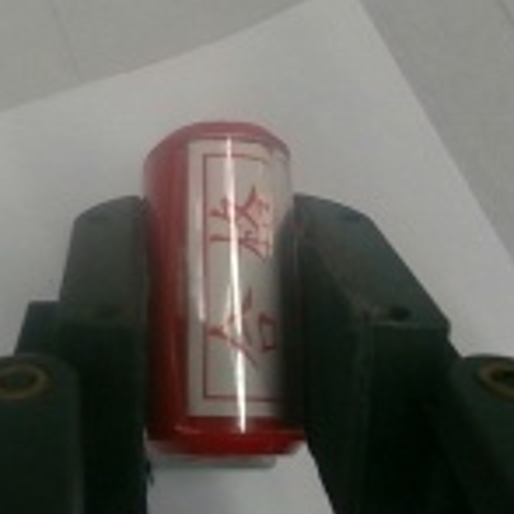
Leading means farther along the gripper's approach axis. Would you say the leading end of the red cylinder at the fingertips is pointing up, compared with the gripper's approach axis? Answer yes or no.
yes

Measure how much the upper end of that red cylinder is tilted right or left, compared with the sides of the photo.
1° left

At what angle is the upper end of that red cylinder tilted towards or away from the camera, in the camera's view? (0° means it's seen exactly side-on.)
16° away

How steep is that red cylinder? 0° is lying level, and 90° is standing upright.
3°

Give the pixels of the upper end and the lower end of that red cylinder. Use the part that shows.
(x=217, y=123) and (x=222, y=456)

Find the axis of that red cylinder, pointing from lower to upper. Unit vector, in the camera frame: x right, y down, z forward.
(-0.03, -0.95, 0.30)

